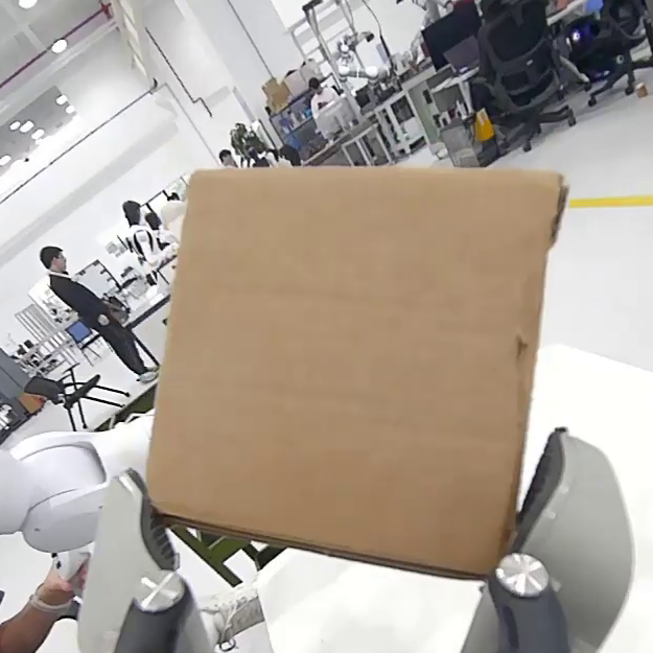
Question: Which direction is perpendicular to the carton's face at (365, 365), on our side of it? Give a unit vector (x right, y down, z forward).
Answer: (-0.22, -0.25, -0.94)

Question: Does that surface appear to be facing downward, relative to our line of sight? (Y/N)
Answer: N

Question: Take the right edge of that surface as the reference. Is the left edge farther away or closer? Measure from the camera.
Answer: Farther away.

